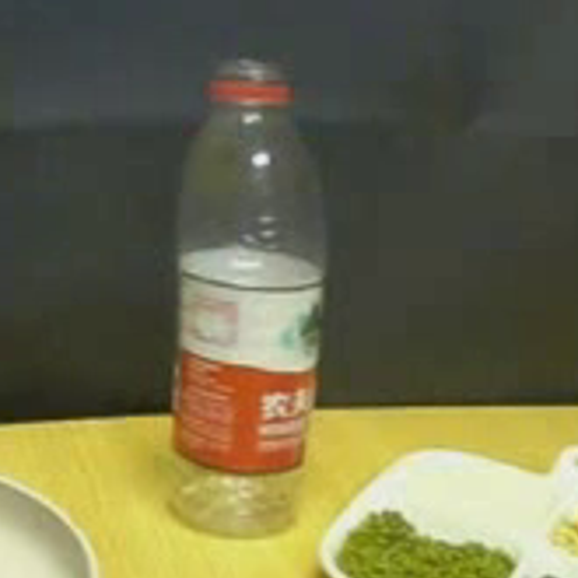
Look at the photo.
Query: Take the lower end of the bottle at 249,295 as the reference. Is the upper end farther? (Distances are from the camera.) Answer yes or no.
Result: No.
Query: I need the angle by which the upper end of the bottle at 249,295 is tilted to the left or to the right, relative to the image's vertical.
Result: Right by 2 degrees.
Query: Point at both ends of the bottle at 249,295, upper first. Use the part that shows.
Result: 247,60 and 230,533
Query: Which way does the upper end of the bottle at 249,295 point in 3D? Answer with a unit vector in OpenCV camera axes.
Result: (0.08, -0.99, -0.13)
